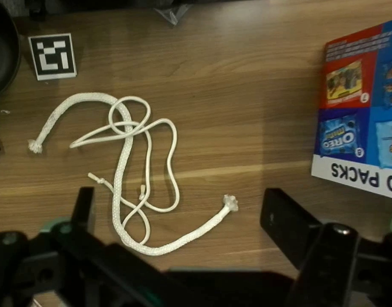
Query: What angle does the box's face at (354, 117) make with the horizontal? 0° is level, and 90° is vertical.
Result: 89°
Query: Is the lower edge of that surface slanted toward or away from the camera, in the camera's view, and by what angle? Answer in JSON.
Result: {"direction": "toward", "degrees": 3}
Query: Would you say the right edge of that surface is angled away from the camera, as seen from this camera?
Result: No
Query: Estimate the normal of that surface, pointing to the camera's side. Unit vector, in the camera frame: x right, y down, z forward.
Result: (-0.95, 0.00, -0.31)
